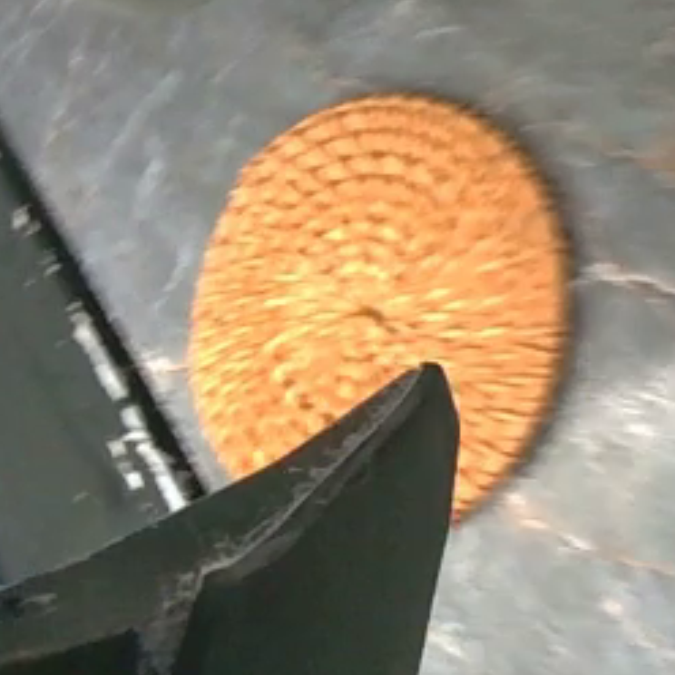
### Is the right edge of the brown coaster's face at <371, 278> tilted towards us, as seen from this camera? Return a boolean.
True

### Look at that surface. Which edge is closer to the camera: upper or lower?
The lower edge.

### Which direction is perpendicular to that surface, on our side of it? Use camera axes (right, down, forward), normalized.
[-0.61, -0.11, -0.79]

